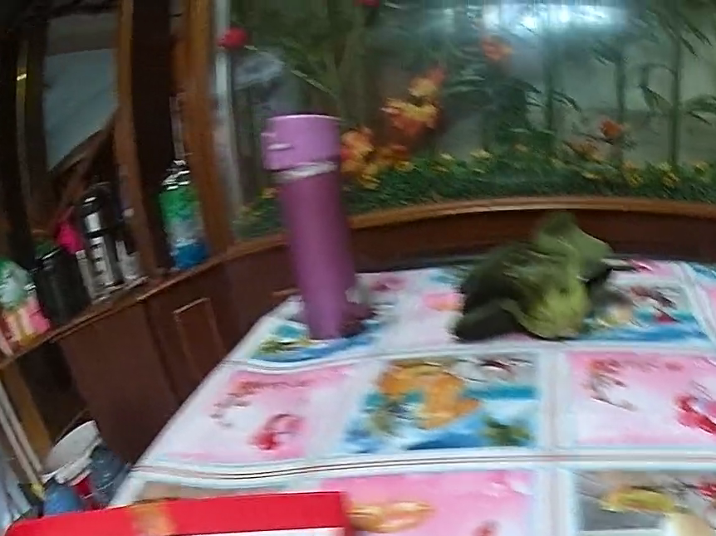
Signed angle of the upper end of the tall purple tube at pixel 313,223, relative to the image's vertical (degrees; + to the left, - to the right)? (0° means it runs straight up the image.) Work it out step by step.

Ends: upper 294,110; lower 340,337
Result: 11

